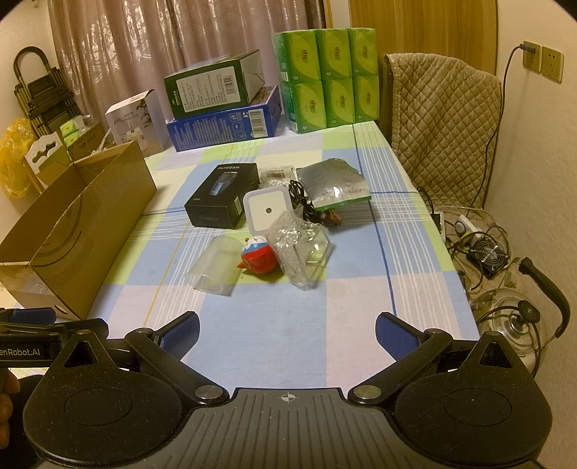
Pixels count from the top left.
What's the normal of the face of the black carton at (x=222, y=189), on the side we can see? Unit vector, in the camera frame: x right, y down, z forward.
[-0.11, -0.72, -0.69]
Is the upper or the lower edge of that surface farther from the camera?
Upper.
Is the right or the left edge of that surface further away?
Left.
